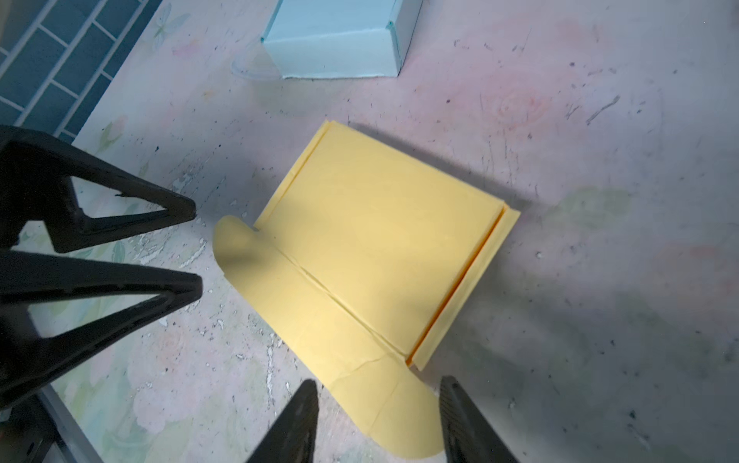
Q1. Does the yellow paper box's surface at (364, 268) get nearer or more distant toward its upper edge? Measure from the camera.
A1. more distant

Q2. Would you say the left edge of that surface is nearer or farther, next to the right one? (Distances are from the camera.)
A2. farther

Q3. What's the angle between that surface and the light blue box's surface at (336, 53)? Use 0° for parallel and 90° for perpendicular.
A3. 83 degrees

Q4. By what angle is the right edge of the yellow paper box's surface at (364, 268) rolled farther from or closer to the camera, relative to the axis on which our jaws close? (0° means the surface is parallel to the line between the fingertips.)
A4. closer to the camera by 18 degrees

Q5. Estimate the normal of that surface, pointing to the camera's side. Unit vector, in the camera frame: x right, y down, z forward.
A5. [-0.31, -0.35, -0.88]

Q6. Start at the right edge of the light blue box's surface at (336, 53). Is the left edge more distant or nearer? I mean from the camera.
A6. more distant

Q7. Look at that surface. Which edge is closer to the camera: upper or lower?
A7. the upper edge

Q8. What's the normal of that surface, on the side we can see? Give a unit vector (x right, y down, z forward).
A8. [-0.35, 0.87, -0.35]

